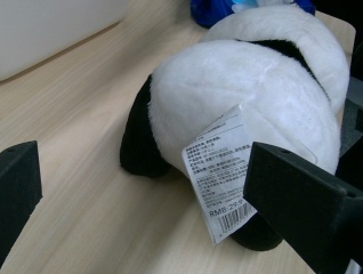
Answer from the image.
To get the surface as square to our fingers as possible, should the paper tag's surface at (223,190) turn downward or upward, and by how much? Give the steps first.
Normal (right, down, forward): x=0.08, y=0.14, z=-0.99
Fingers: x=-0.22, y=-0.32, z=0.92
Result: turn it down by 10 degrees

